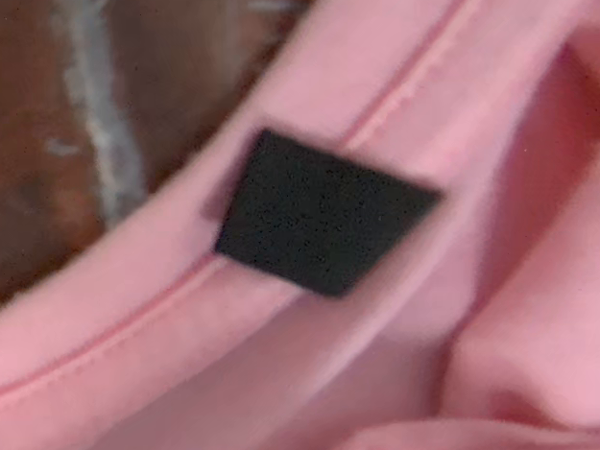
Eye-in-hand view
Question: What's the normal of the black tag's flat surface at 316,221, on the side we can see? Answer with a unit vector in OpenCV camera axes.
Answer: x=0.58, y=0.30, z=-0.76

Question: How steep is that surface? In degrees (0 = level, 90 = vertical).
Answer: 6°

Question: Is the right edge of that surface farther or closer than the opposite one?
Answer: farther

